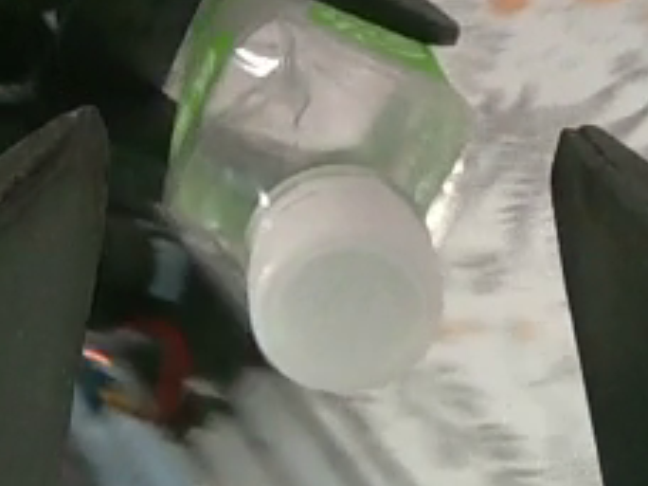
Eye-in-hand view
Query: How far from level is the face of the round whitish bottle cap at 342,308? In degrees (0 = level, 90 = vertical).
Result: 56°
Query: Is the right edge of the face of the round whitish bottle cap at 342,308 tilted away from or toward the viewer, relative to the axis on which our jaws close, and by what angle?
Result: 5° away
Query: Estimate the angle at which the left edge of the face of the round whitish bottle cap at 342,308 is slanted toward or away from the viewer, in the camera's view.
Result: 6° toward
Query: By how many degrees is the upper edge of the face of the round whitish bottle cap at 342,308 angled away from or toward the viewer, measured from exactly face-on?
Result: 28° toward
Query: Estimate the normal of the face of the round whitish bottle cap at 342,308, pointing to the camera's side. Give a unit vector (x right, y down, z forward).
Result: [0.07, 0.41, -0.91]
